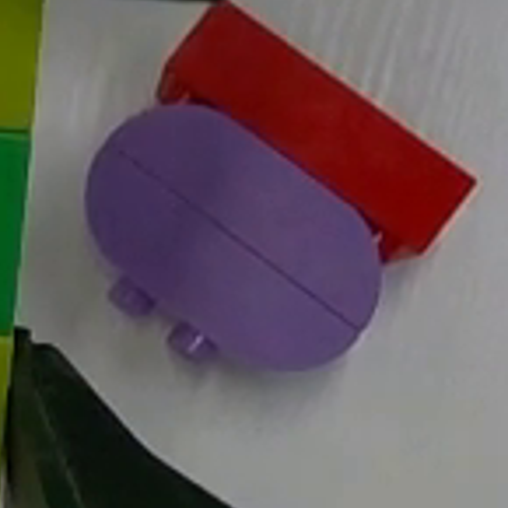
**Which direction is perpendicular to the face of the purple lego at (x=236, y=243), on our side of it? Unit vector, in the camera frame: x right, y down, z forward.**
(0.13, -0.07, -0.99)

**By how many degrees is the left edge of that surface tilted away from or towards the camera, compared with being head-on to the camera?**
Towards by 7°

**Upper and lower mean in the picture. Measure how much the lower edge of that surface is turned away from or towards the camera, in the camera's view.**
Towards by 4°

